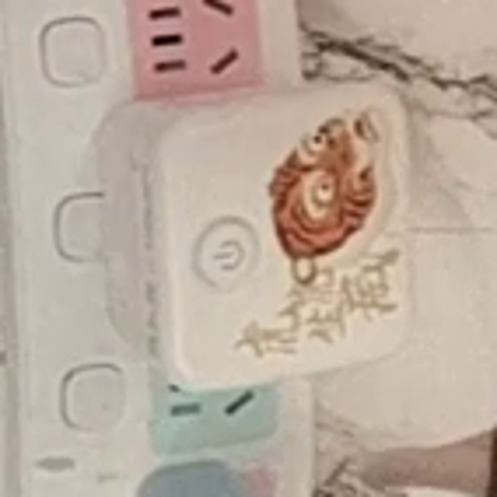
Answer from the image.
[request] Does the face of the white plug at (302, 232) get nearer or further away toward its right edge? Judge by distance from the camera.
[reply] Further away.
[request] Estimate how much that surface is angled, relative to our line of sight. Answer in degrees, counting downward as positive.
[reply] 7
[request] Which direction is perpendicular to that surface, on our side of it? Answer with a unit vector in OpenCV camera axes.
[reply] (0.32, 0.13, -0.94)
